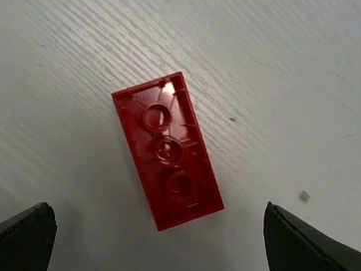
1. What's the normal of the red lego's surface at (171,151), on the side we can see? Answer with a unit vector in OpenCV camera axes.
[0.09, 0.05, -0.99]
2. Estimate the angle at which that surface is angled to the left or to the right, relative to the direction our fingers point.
Right by 6 degrees
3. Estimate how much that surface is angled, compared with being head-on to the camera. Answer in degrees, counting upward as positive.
-5
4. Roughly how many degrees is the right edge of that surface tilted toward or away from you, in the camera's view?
Away by 4 degrees
